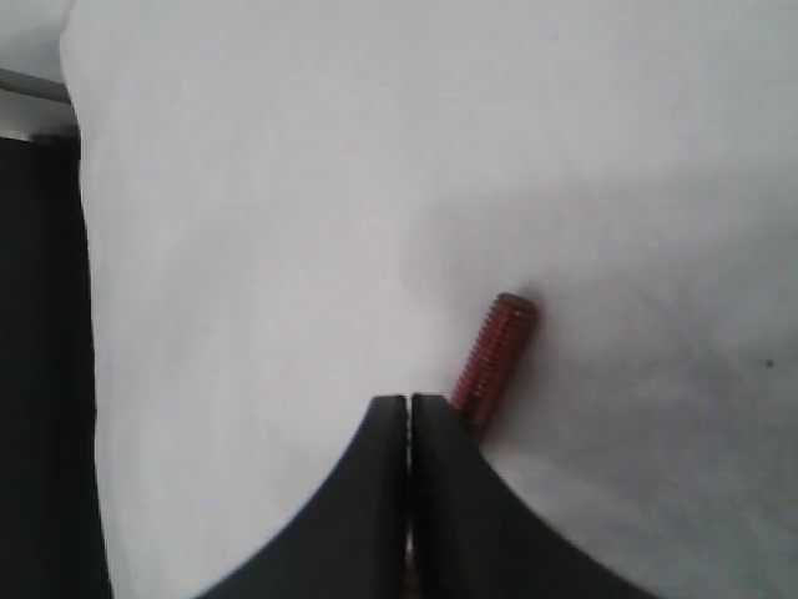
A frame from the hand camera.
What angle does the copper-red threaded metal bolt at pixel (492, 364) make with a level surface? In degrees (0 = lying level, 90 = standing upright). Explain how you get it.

Ends: lower (461, 432); upper (522, 296)
Axis, upper to lower (right, down, forward): (-0.34, 0.89, 0.31)
Up: (-0.73, -0.06, -0.68)
Result: 0 degrees

